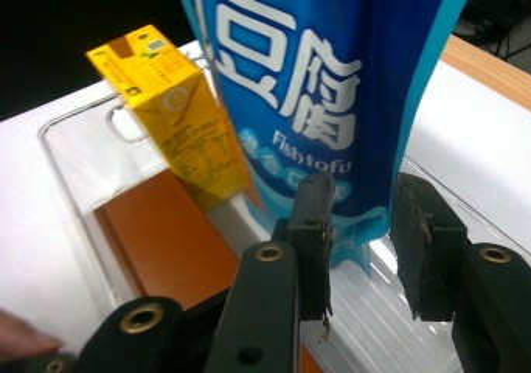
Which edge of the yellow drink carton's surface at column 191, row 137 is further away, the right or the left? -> Right.
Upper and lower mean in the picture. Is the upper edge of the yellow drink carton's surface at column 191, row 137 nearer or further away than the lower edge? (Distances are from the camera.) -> Nearer.
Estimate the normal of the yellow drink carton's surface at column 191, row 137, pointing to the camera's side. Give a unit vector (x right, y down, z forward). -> [0.59, 0.59, -0.56]
